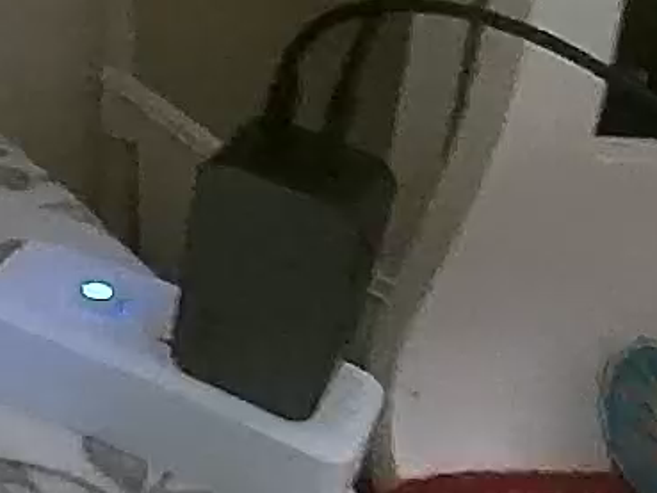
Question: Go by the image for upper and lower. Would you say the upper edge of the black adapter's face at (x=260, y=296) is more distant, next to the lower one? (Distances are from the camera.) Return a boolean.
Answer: False

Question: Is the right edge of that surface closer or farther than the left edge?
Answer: Closer.

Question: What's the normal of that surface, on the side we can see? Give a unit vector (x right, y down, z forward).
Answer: [-0.25, 0.43, -0.87]

